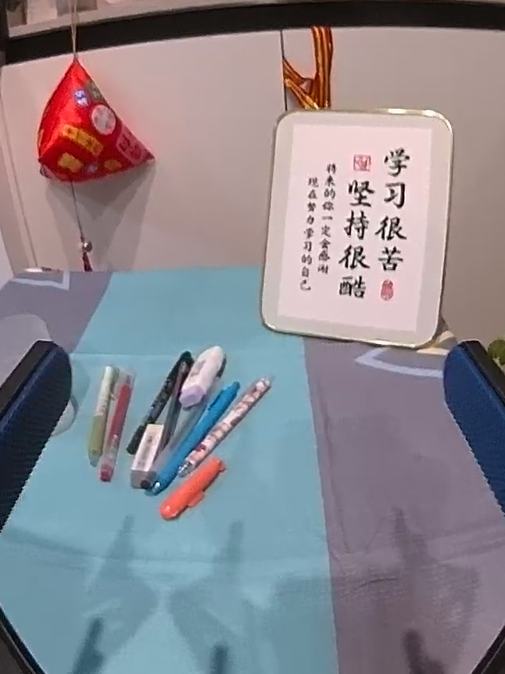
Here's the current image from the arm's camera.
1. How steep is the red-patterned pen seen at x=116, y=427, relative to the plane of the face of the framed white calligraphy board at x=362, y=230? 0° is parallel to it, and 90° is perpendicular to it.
56 deg
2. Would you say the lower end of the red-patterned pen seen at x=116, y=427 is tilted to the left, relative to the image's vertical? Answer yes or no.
yes
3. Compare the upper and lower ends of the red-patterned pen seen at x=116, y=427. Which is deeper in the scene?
upper
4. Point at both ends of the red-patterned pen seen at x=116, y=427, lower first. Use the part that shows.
x=104, y=482 and x=128, y=372
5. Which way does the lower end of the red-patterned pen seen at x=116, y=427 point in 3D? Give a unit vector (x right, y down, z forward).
[0.06, 0.58, -0.81]
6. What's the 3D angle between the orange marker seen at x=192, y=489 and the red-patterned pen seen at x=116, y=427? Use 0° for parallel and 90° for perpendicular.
38 deg
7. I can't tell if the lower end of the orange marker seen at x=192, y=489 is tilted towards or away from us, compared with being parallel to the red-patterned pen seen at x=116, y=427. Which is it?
away
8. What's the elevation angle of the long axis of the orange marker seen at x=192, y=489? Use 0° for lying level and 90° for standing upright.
2 deg
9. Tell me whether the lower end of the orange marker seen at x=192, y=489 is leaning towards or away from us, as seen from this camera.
towards
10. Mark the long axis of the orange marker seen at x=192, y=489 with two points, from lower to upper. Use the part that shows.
x=163, y=518 and x=220, y=459
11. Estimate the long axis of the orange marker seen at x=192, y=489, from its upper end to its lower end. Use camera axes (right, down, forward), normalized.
[-0.57, 0.54, -0.62]
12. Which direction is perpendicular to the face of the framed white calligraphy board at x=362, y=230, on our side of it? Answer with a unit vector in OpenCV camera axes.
[-0.35, 0.18, -0.92]
